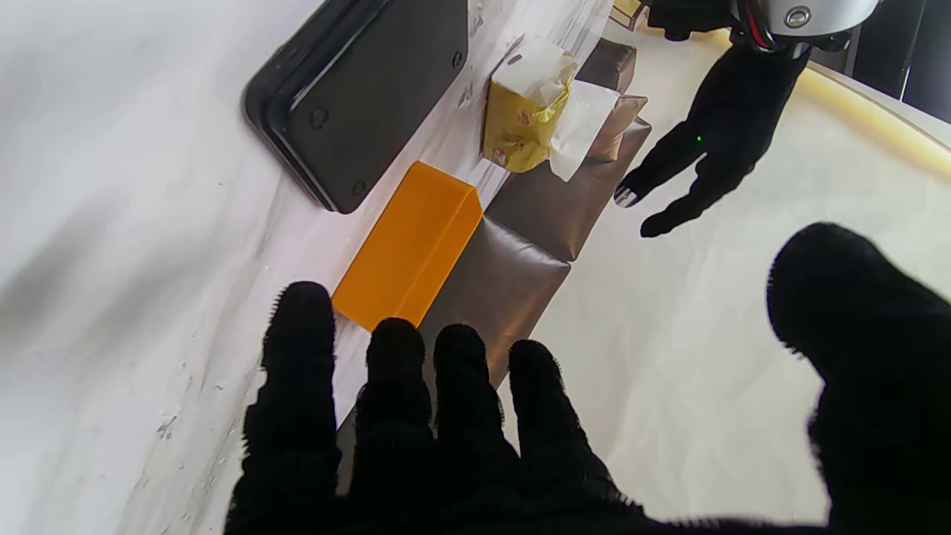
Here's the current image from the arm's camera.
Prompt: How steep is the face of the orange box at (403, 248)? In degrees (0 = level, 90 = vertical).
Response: 89 degrees

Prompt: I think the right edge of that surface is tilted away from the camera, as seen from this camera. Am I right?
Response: No

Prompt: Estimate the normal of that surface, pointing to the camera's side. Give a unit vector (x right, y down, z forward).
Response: [-0.11, -0.16, -0.98]

